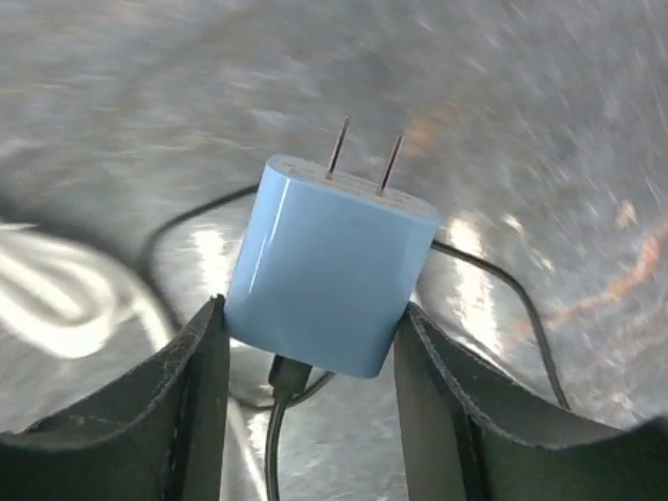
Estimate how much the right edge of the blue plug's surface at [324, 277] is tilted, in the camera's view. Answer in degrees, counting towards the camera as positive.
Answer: 0
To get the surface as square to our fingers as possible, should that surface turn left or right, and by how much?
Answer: turn it 1° right
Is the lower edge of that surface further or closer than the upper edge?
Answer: further
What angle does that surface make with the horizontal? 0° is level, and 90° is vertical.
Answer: 10°
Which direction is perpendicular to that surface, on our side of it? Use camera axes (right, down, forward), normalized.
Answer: (0.01, 0.27, -0.96)
